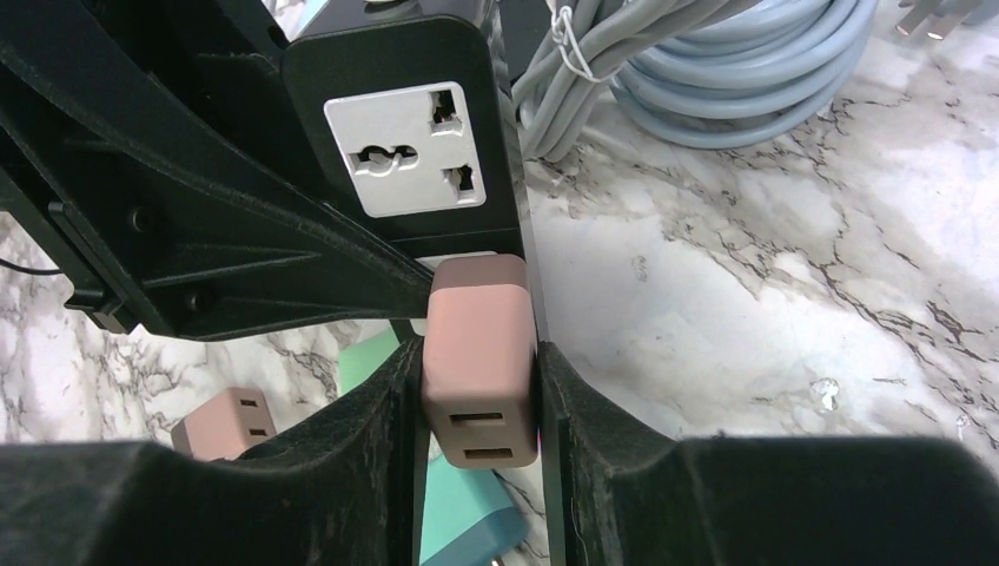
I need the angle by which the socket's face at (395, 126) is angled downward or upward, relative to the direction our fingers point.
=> 10° upward
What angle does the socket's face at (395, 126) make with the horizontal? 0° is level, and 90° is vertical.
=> 58°
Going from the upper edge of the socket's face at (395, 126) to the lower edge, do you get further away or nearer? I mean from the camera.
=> further away
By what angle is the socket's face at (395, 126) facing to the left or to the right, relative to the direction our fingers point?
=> 3° to the left
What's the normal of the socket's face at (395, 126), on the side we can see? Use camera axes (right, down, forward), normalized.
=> [-0.06, 0.64, -0.76]
